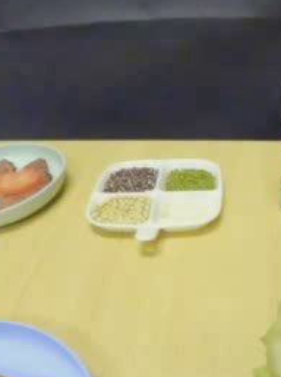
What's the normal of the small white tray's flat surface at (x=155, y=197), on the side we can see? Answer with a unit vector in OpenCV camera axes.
x=-0.12, y=-0.83, z=-0.54
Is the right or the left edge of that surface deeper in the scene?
left
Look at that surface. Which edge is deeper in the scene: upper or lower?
upper
